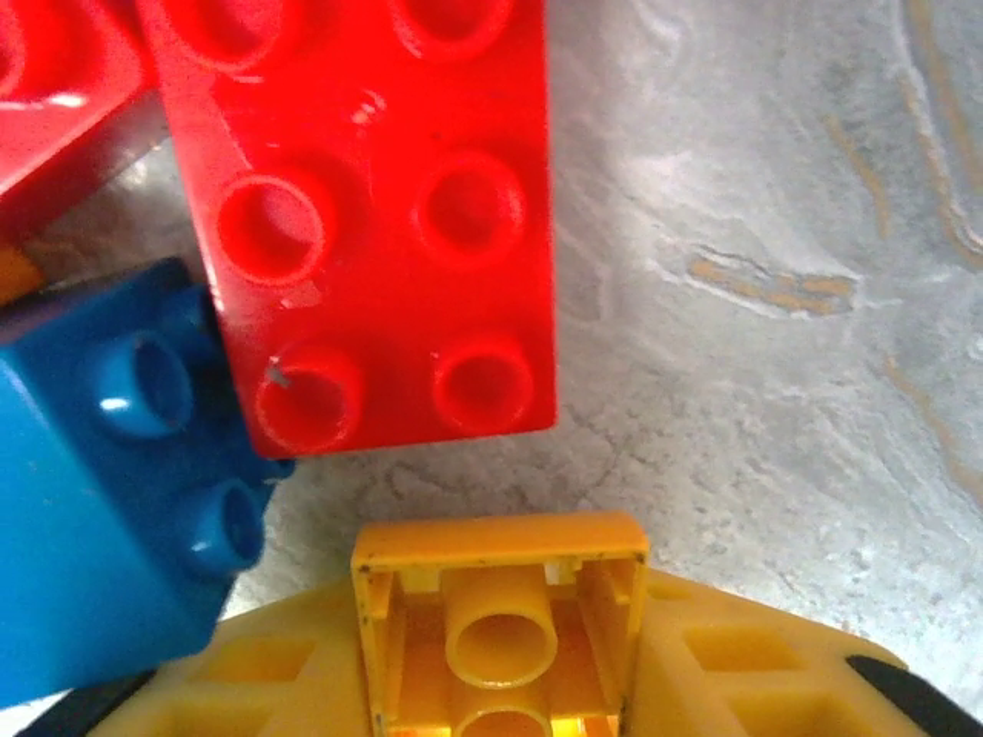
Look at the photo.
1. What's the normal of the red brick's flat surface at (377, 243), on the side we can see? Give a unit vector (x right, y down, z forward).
[0.07, 0.37, -0.93]
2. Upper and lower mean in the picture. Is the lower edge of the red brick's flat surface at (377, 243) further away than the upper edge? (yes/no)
yes
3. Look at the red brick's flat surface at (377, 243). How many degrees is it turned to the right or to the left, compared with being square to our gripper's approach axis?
right by 4 degrees
